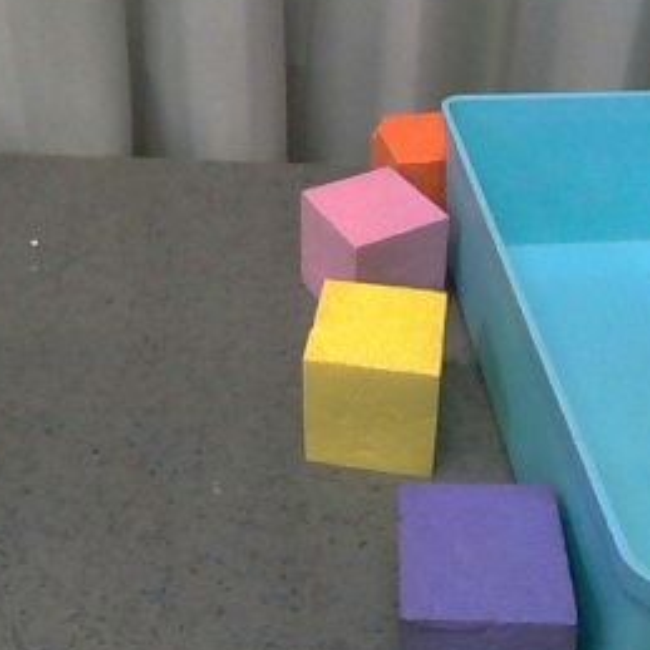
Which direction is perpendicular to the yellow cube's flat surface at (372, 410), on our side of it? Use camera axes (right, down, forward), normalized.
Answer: (-0.17, 0.62, -0.77)
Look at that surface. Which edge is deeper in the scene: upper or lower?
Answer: The lower edge.
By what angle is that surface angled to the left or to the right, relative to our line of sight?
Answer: To the left by 11 deg.
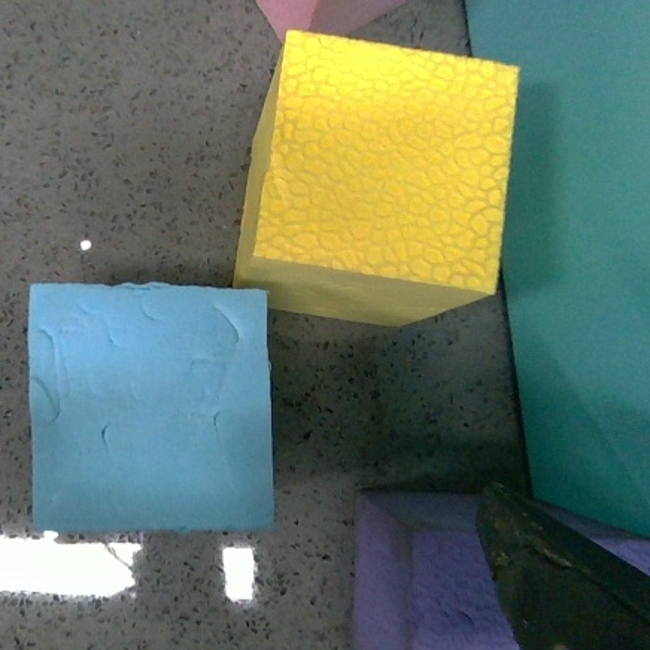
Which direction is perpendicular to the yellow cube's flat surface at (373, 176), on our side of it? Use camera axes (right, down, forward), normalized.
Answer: (0.24, -0.12, -0.96)
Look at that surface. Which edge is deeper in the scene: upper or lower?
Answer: The upper edge.
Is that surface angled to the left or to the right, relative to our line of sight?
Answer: To the right.
